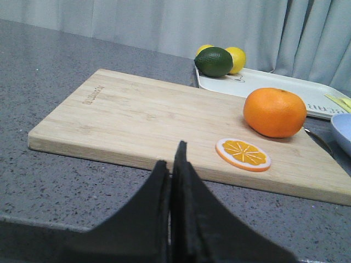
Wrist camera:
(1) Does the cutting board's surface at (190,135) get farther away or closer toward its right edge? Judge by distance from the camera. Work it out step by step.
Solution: Normal (right, down, forward): x=0.20, y=-0.87, z=-0.46
Result: Farther away.
